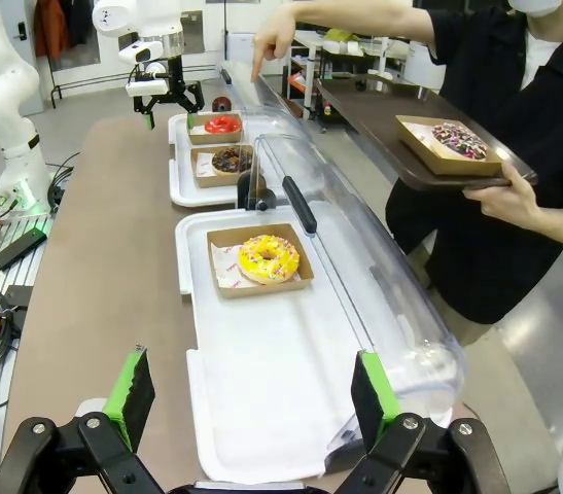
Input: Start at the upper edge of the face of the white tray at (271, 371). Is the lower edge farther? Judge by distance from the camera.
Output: no
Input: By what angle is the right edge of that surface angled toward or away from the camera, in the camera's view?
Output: away by 5°
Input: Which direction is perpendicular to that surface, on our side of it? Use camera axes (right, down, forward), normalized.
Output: x=0.09, y=-0.74, z=-0.67
